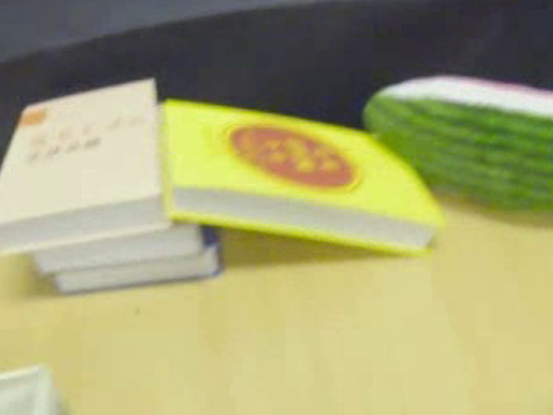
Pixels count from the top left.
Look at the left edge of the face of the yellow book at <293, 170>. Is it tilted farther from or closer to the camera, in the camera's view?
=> closer to the camera
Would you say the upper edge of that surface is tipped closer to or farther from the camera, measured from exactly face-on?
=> farther from the camera
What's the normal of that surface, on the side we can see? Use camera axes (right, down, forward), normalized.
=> [0.28, -0.77, -0.57]
